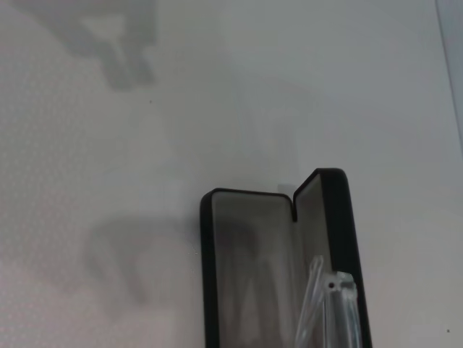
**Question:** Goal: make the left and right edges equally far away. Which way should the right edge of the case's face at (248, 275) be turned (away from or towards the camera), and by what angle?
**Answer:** Turn it towards the camera by 29°.

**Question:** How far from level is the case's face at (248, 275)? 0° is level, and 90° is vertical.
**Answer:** 3°.

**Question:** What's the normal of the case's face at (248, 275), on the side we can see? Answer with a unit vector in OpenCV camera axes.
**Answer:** [0.45, -0.25, -0.86]

